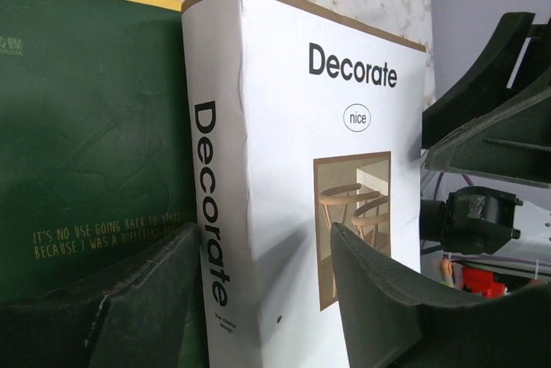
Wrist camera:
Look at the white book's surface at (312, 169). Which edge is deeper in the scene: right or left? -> The right edge
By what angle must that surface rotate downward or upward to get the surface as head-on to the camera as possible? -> Turn it 2° upward
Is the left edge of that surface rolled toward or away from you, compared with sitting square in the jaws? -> Toward me
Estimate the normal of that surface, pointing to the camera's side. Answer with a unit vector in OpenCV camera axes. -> [0.70, 0.05, -0.71]
